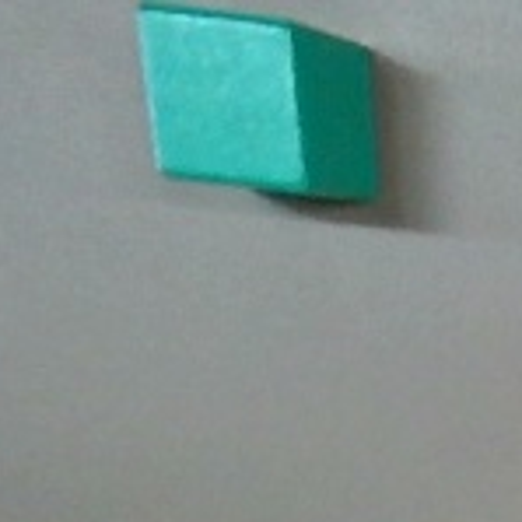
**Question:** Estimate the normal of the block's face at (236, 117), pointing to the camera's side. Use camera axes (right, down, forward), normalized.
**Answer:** [-0.48, 0.03, -0.88]

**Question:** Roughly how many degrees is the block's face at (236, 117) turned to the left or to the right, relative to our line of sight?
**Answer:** To the left by 29 deg.

